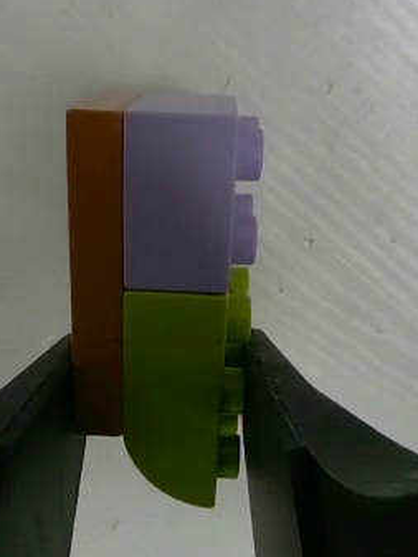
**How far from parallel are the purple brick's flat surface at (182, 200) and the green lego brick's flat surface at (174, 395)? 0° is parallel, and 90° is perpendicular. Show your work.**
Normal (right, down, forward): x=-0.03, y=0.34, z=-0.94
Other normal: x=-0.04, y=0.34, z=-0.94
Result: 1°.

